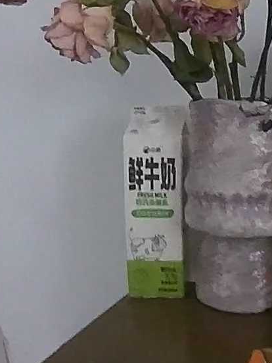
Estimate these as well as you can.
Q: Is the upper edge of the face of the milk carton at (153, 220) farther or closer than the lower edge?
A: Closer
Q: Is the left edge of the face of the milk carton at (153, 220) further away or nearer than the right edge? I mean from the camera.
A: Further away
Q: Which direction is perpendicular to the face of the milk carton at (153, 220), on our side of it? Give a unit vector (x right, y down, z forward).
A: (-0.25, 0.12, -0.96)
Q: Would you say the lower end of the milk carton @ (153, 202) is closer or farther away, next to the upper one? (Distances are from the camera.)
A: Farther away
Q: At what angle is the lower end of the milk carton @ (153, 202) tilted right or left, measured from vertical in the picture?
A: 0 deg
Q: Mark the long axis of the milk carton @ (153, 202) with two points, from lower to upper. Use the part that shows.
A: (155, 298) and (155, 105)
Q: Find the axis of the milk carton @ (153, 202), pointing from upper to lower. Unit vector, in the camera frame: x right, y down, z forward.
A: (0.01, 0.99, 0.11)
